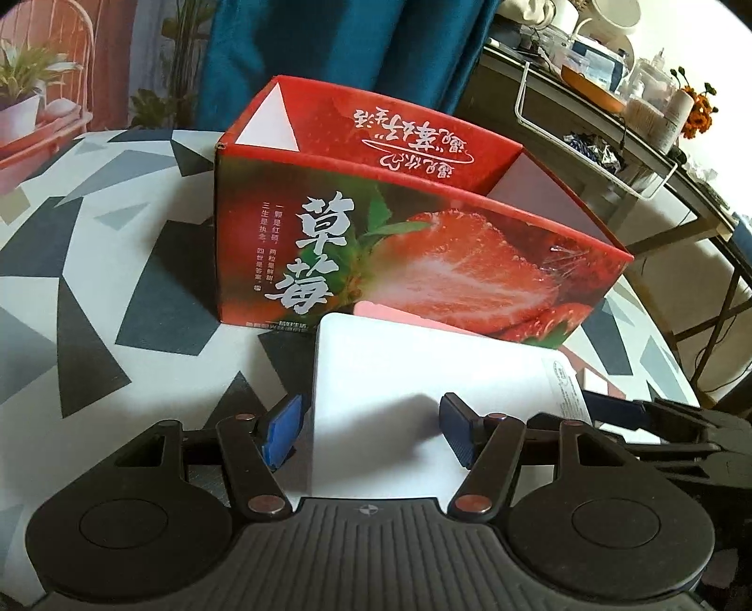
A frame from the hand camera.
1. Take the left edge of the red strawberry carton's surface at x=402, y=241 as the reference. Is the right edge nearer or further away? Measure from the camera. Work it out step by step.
Normal (right, down, forward): x=0.12, y=0.71, z=-0.69
Result: Further away
